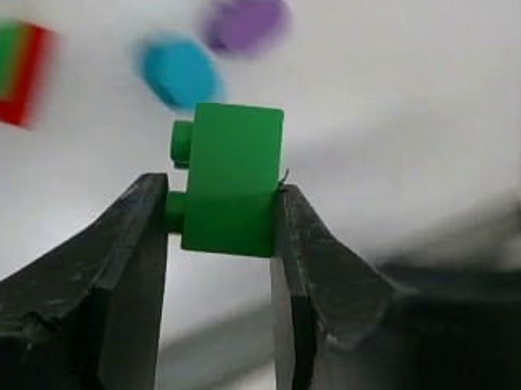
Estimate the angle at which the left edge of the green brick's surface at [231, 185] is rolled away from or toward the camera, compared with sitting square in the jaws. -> 3° toward.
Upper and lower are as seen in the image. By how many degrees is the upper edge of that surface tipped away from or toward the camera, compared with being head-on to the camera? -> 3° away.
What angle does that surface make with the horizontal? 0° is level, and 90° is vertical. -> 36°.
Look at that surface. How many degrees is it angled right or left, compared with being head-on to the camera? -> 2° right.
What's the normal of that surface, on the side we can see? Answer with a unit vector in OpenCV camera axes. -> [0.07, -0.04, -1.00]
